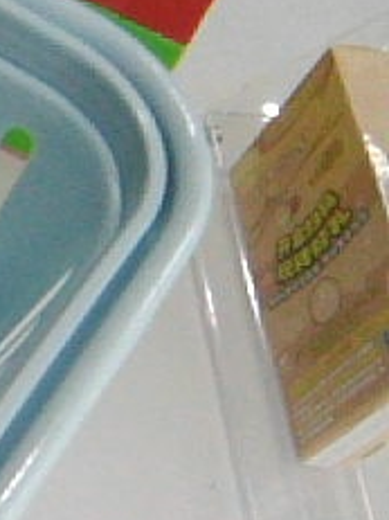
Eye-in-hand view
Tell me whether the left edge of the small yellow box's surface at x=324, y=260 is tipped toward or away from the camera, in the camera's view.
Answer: away
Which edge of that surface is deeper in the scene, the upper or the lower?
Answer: upper
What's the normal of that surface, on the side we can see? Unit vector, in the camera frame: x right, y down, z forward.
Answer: [-0.87, -0.12, -0.47]
